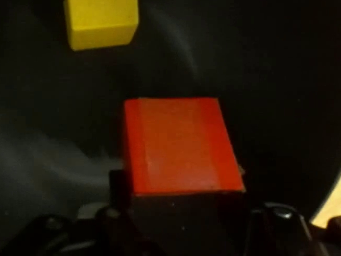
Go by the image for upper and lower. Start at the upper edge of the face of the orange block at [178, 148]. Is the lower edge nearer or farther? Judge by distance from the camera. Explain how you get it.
Normal (right, down, forward): x=0.20, y=-0.58, z=-0.79
Result: Nearer
